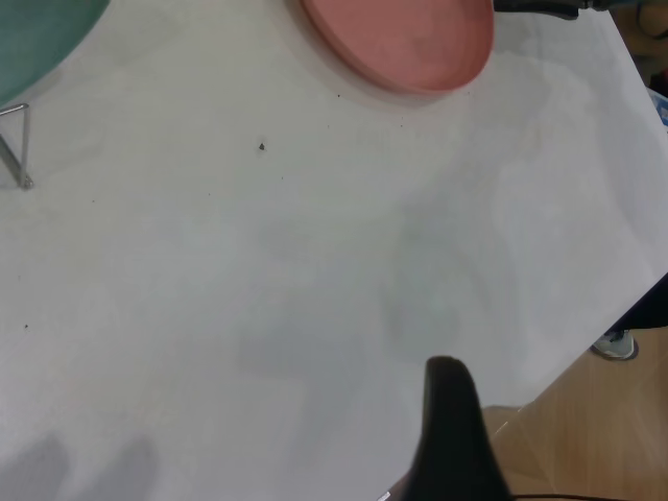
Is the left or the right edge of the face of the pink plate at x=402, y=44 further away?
The right edge
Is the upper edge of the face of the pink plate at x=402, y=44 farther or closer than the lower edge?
Farther
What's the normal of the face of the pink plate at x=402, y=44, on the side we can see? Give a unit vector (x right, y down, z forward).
[0.51, -0.27, -0.82]
